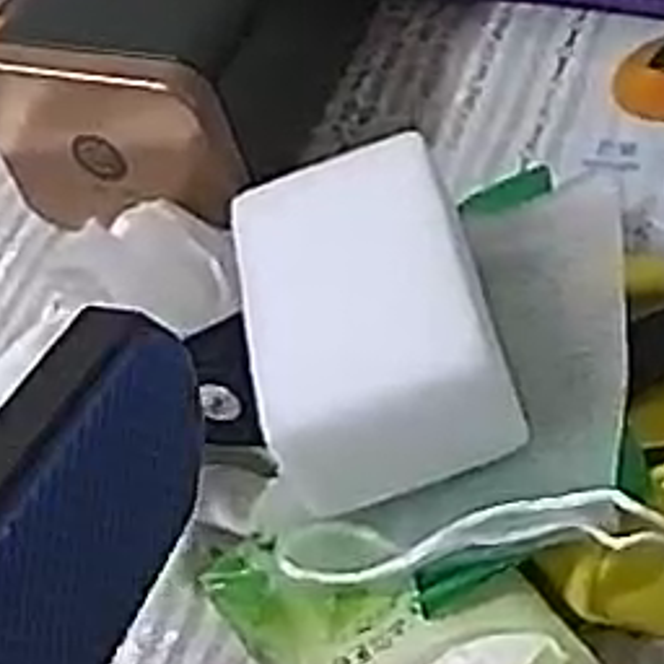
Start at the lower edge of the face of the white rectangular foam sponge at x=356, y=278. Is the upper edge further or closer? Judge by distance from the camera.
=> Further
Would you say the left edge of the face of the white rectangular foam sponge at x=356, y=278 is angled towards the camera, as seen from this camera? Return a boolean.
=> False
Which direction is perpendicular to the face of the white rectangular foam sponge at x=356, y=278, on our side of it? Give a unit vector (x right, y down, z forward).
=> [-0.37, -0.63, -0.68]
